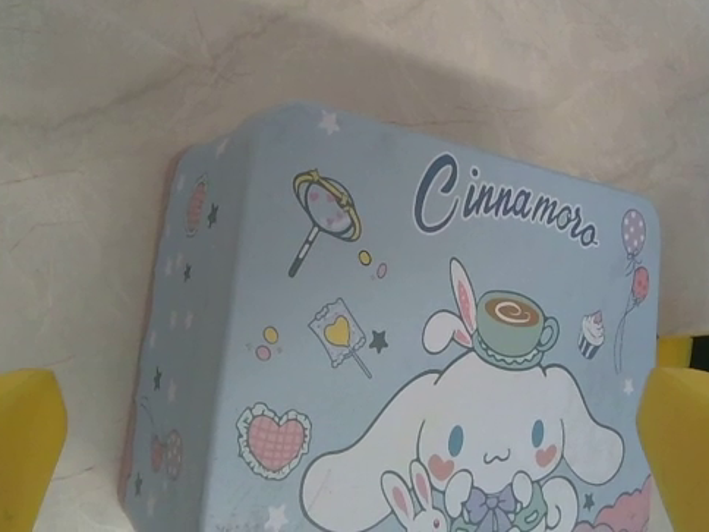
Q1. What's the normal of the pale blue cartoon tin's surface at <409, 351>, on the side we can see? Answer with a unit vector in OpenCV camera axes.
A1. x=0.55, y=0.06, z=-0.83

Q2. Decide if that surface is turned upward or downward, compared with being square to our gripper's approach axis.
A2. Up.

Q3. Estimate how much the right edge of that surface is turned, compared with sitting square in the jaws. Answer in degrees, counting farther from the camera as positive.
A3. 33

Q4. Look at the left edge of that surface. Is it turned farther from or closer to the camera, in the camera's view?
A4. Closer.

